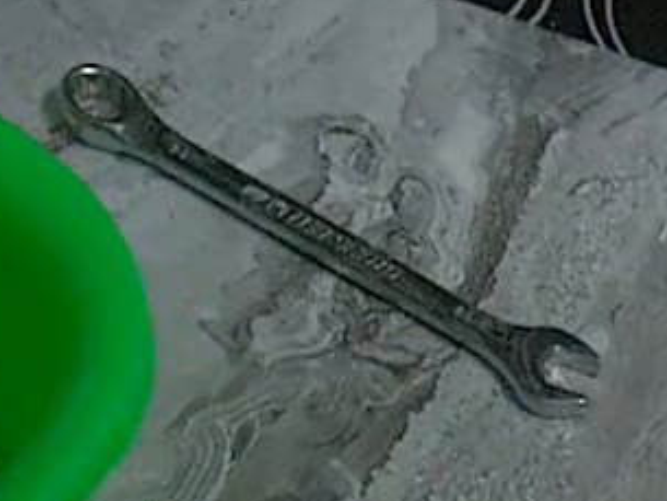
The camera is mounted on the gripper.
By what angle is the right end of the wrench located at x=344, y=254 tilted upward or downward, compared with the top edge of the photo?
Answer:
down by 30 deg
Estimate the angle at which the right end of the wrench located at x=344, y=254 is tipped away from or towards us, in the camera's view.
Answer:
towards by 29 deg
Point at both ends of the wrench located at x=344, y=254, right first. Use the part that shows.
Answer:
x=590, y=398 and x=54, y=85
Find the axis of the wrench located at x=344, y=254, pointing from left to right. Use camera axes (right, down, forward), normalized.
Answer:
(0.80, 0.35, -0.49)
